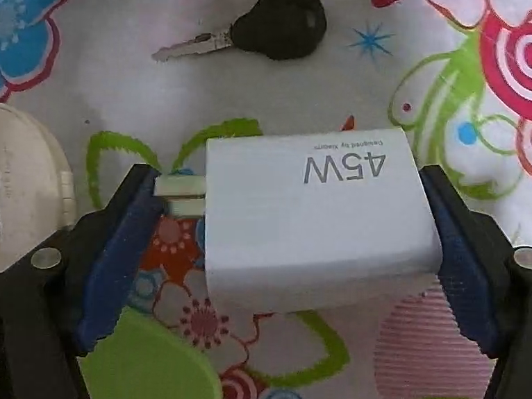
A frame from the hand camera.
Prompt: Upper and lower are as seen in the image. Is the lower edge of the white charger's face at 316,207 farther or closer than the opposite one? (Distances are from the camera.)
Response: Closer

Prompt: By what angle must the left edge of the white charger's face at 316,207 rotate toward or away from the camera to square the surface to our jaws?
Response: Turn it 1 degree toward the camera

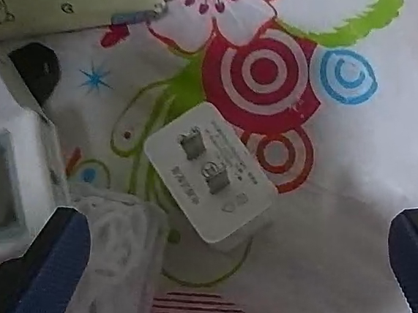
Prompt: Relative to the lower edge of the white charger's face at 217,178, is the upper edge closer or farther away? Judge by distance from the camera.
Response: Farther away

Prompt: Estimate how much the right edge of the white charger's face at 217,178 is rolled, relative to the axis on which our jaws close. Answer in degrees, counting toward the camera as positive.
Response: 1

